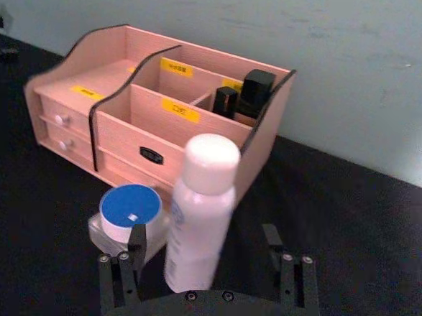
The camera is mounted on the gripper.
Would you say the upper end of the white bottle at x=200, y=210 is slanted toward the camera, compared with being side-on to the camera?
Yep.
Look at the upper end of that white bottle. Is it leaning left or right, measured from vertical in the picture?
Right.
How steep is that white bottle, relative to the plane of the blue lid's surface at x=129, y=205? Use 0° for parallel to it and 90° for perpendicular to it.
86°.
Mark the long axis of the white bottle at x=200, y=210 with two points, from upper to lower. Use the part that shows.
x=213, y=134 and x=187, y=295
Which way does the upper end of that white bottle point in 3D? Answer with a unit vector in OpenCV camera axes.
[0.14, -0.84, -0.52]
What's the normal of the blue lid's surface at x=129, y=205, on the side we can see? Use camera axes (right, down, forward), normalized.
[0.12, -0.81, -0.58]
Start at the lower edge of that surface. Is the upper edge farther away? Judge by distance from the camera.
Yep.
